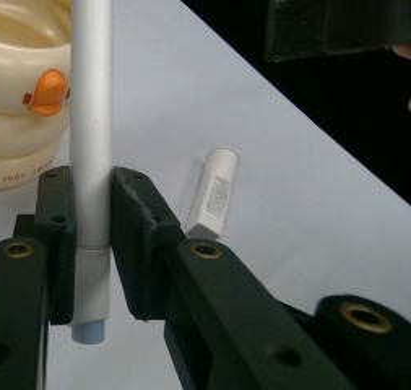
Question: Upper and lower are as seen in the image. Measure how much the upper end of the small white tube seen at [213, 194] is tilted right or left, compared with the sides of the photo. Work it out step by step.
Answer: Ends: upper [224, 148]; lower [202, 239]
Result: 14° right

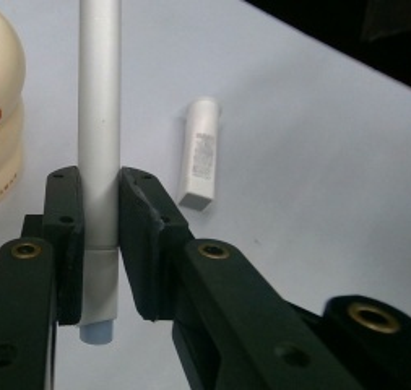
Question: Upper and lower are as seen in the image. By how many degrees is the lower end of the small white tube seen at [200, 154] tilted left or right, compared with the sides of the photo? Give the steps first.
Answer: Ends: lower [194, 210]; upper [205, 96]
Result: 5° left

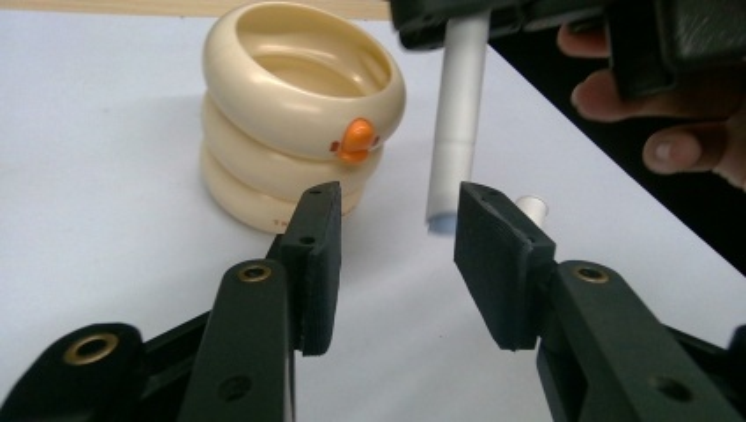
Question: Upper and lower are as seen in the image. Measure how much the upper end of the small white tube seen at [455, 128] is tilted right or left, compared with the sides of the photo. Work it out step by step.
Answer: Ends: upper [473, 10]; lower [439, 233]
Result: 9° right

